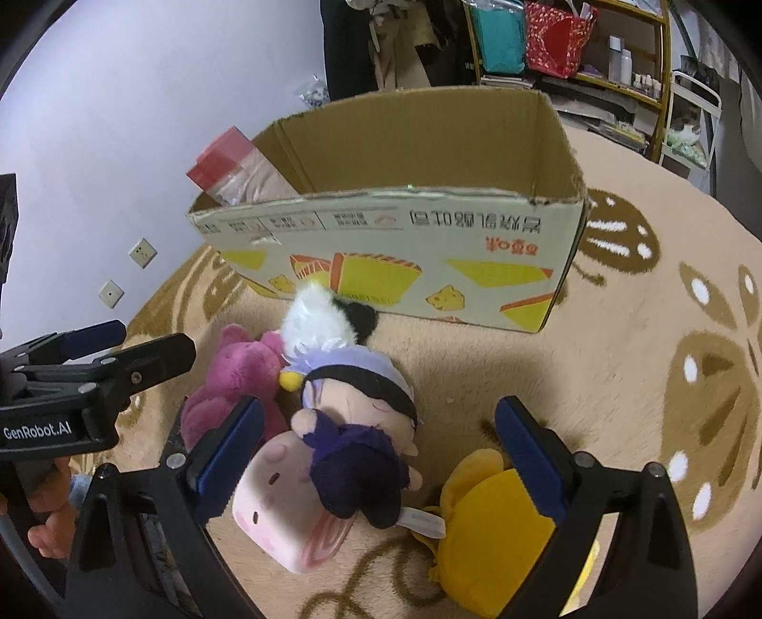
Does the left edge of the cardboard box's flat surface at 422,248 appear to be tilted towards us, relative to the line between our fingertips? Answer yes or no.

no

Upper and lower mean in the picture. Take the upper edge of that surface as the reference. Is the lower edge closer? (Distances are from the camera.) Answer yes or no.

no

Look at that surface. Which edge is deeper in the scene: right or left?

left

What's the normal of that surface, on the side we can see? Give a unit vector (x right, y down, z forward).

x=-0.27, y=0.86, z=-0.43

